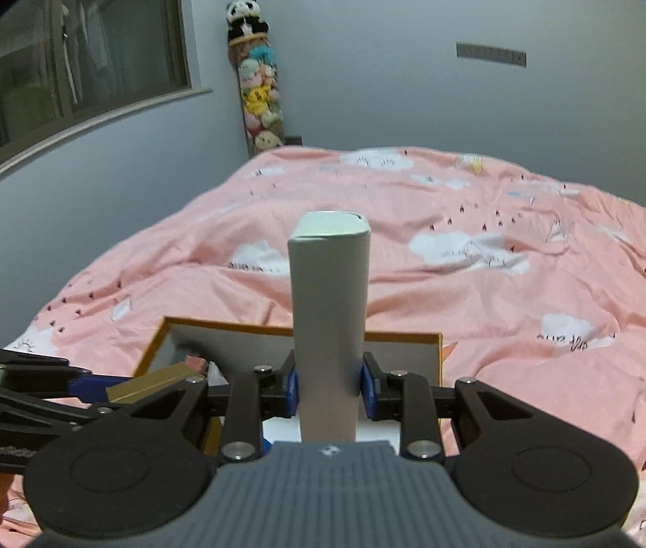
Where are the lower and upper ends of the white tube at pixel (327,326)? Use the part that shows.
(327,441) and (327,211)
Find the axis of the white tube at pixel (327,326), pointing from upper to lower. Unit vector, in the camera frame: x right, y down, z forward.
x=0.00, y=0.95, z=0.31
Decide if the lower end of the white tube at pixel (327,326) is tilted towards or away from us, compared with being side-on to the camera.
away
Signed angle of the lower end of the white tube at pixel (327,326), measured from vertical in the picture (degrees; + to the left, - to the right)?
0
